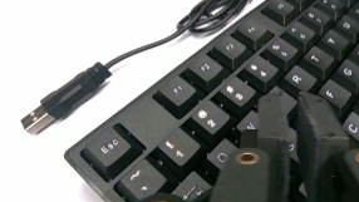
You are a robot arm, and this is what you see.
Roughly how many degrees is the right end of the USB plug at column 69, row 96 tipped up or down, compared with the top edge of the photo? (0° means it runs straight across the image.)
37° up
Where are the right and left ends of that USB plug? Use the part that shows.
column 106, row 67 and column 25, row 129
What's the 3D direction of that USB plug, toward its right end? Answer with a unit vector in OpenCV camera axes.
[0.70, -0.69, 0.20]
